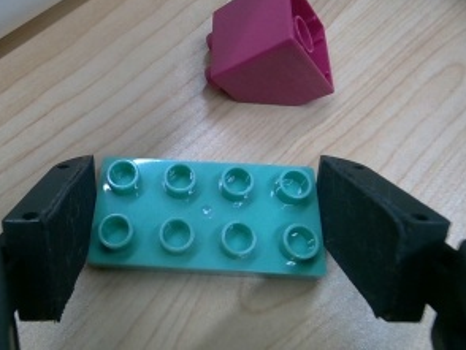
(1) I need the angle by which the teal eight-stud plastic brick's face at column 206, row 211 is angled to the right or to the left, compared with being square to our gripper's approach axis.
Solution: 1 degree to the right.
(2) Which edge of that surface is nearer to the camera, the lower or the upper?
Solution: The lower edge.
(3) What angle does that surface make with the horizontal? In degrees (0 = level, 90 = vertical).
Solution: 2 degrees.
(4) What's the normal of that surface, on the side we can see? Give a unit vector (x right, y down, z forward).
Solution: [0.17, -0.41, -0.89]
